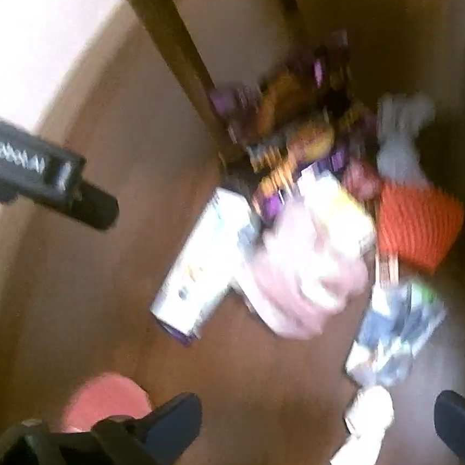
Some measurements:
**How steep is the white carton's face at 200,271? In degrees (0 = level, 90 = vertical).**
10 degrees

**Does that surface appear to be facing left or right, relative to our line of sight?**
left

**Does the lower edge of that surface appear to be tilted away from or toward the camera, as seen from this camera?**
toward

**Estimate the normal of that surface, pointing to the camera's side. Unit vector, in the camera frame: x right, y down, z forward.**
x=-0.25, y=-0.32, z=-0.91

